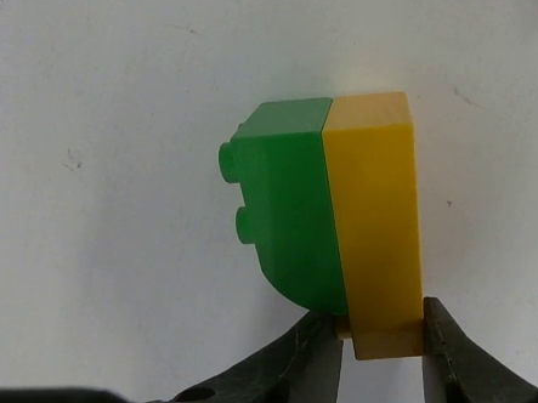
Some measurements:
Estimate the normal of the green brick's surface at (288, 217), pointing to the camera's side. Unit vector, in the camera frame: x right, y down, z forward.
x=-0.22, y=0.47, z=-0.86
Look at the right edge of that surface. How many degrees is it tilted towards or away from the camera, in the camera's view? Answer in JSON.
{"direction": "towards", "degrees": 12}
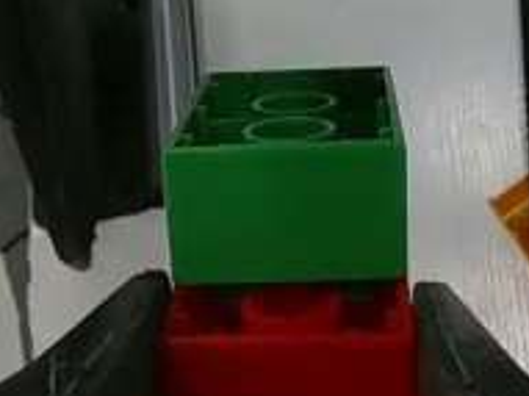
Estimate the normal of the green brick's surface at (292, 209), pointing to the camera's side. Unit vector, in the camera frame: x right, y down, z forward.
x=-0.07, y=0.29, z=-0.95
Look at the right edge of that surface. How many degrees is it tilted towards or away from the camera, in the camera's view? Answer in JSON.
{"direction": "towards", "degrees": 3}
